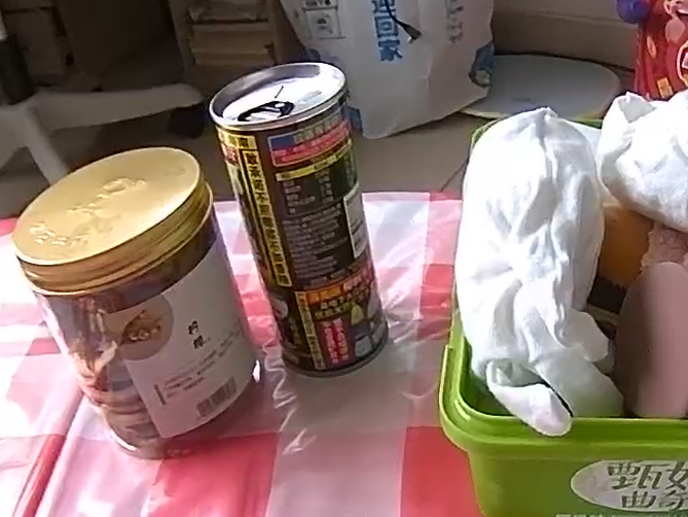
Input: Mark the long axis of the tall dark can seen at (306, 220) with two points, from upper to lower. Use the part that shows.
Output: (274, 67) and (342, 373)
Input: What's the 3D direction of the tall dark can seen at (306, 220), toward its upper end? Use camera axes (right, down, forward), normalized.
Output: [-0.17, -0.81, -0.56]
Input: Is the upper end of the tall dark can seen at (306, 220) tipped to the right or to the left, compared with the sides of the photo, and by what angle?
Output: left by 13 deg
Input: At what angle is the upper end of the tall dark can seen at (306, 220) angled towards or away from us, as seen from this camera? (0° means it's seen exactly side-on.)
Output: towards by 32 deg
